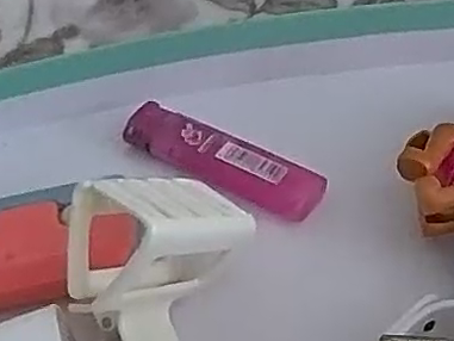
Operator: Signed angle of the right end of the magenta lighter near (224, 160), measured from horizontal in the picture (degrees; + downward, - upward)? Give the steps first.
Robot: Ends: right (319, 207); left (128, 116)
Result: 25
